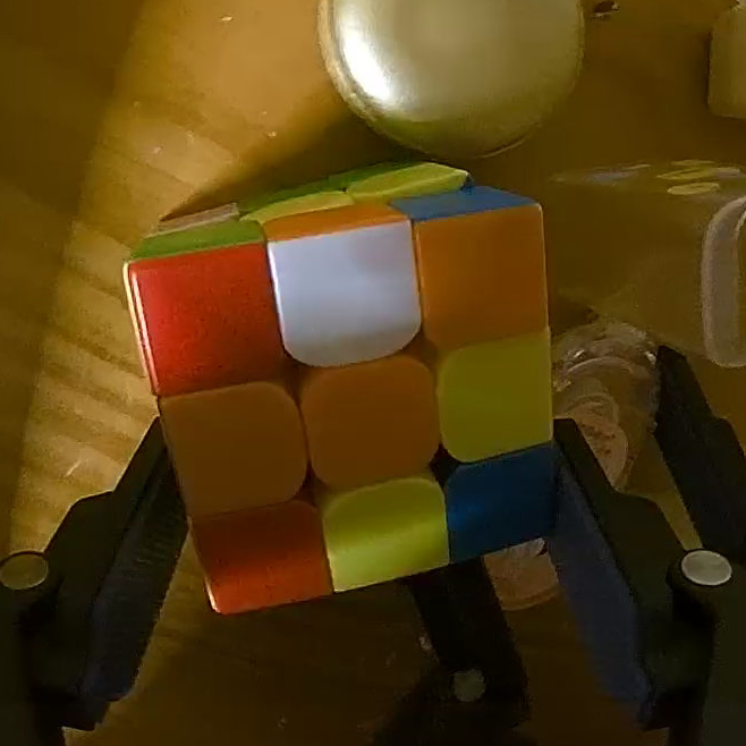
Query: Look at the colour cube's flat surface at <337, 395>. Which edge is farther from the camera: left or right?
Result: right
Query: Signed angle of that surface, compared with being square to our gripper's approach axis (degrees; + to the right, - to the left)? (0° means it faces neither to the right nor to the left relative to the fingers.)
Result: 9
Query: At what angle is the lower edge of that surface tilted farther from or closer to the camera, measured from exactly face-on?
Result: 18 degrees farther
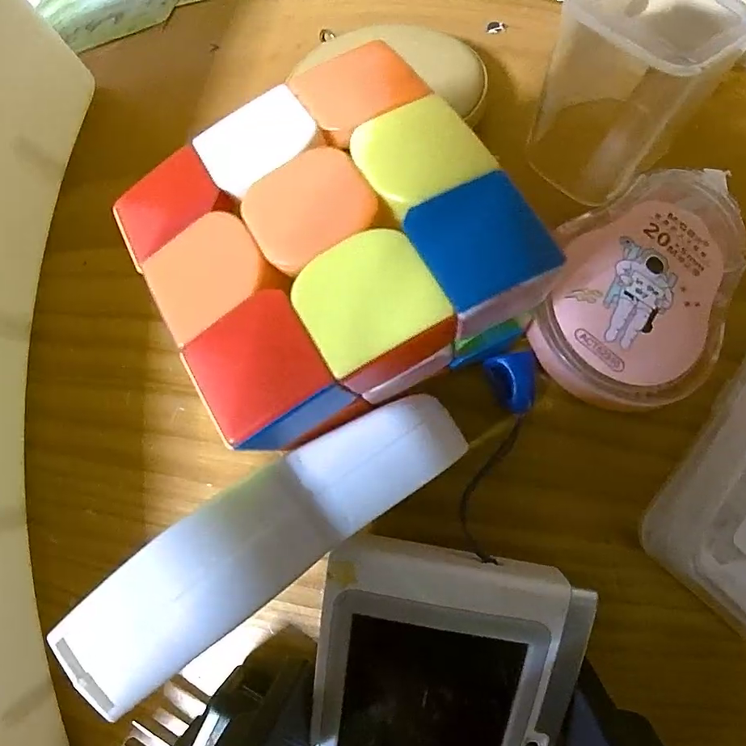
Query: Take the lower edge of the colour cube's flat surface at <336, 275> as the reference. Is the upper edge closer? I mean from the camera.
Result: nope
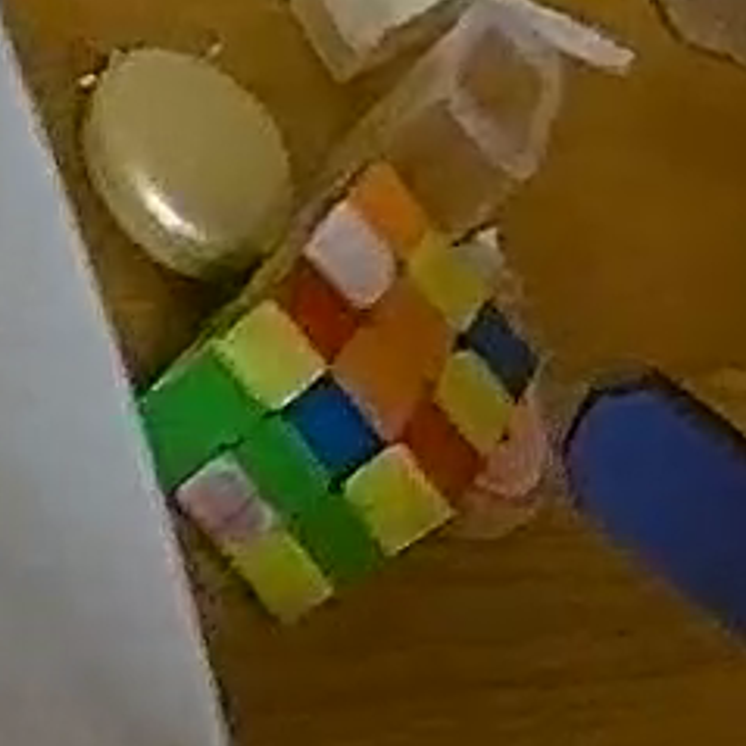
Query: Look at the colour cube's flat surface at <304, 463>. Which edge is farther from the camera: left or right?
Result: left
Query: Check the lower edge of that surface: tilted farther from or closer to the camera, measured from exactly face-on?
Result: farther
